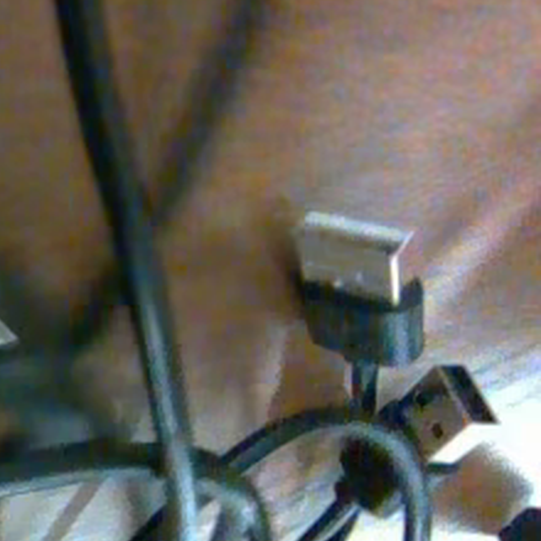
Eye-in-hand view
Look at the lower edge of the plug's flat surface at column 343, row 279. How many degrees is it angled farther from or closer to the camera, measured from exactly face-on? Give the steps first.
Normal (right, down, forward): (-0.31, 0.62, -0.72)
Result: farther by 40 deg
